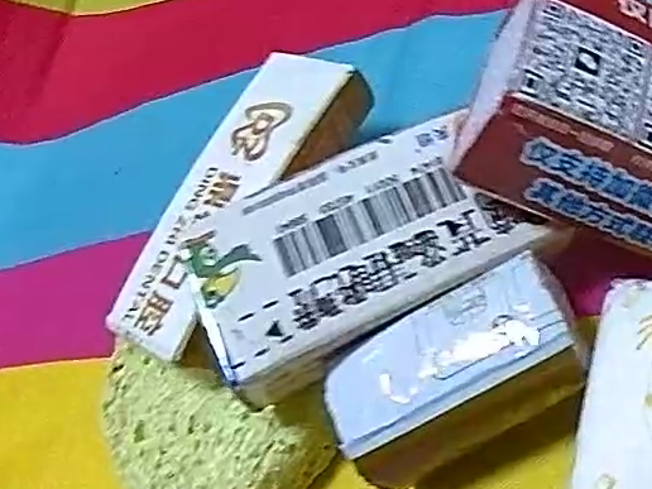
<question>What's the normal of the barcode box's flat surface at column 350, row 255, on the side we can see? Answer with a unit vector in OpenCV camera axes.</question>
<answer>x=-0.09, y=-0.38, z=-0.92</answer>
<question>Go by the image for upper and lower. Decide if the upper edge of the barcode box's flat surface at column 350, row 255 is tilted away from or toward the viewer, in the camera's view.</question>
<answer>Away.</answer>
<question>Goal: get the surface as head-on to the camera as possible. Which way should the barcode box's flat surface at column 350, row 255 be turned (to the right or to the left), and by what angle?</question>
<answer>Turn it 4 degrees right.</answer>
